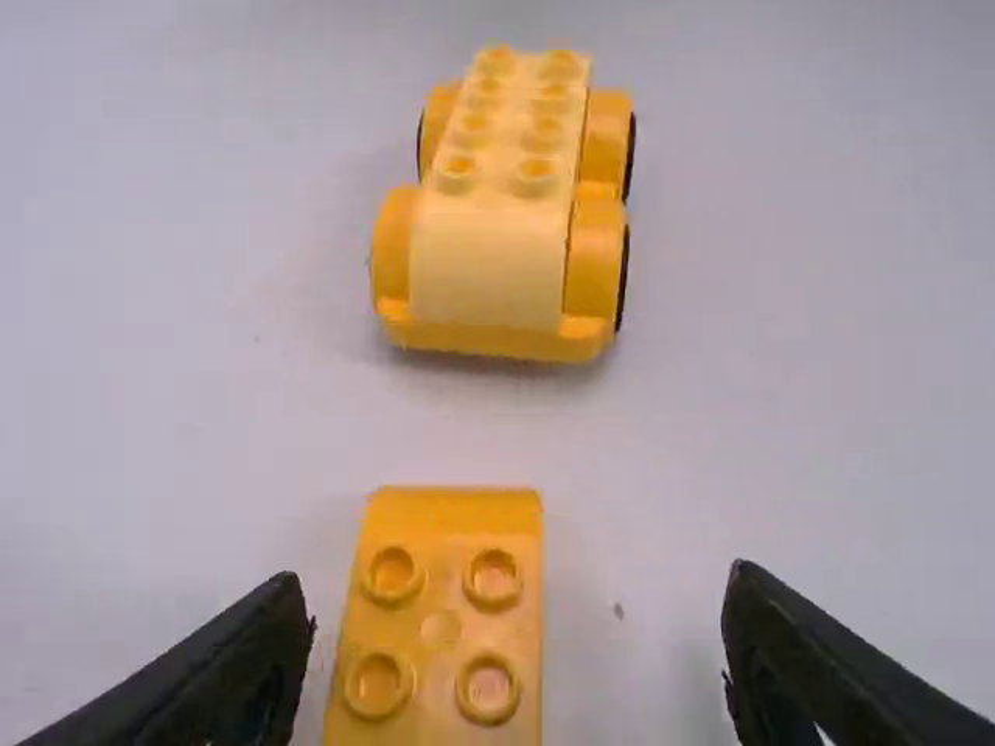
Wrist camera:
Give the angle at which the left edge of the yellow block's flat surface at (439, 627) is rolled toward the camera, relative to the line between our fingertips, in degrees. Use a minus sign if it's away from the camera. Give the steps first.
Normal (right, down, forward): (-0.03, -0.54, -0.84)
Line between the fingertips: (1.00, -0.01, -0.03)
Result: 0
